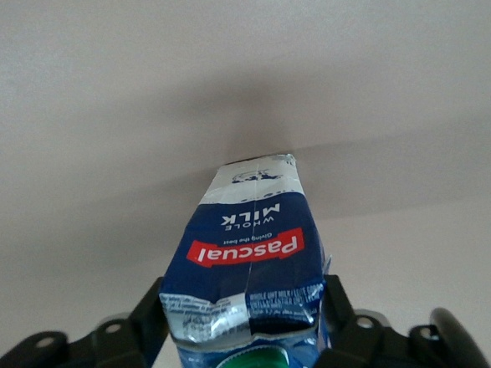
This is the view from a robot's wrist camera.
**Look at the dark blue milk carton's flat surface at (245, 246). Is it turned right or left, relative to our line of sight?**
left

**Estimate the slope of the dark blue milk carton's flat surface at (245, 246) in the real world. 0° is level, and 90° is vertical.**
87 deg

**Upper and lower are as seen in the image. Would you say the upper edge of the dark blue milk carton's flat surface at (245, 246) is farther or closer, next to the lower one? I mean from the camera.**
farther

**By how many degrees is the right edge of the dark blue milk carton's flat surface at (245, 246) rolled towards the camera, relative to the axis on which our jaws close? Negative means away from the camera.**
4

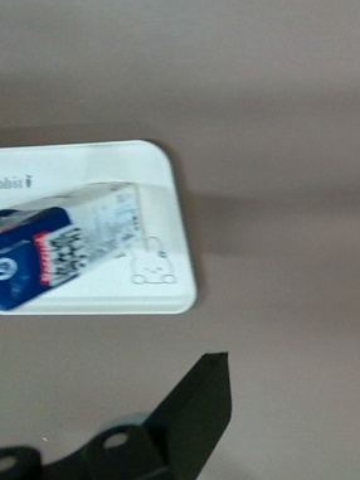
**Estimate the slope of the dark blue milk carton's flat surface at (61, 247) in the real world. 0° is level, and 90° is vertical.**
88 deg

